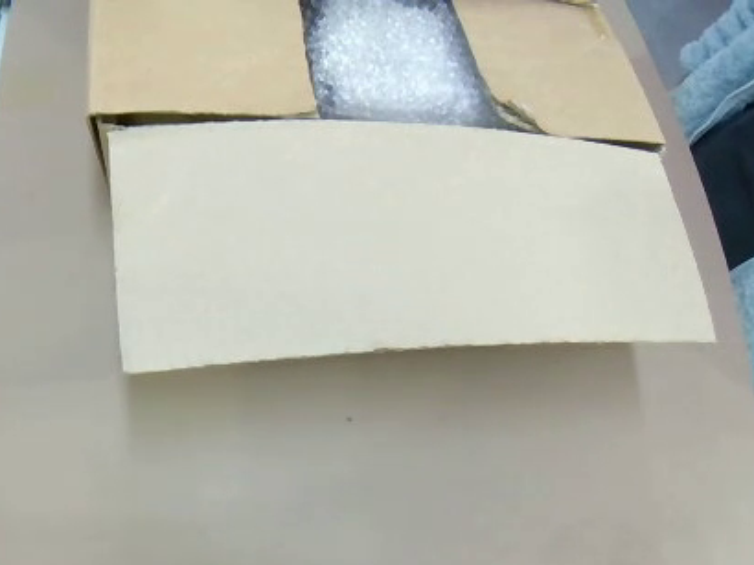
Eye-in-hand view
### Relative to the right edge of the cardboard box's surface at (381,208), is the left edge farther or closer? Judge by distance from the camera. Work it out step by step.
Normal (right, down, forward): (0.27, -0.37, -0.89)
Result: Closer

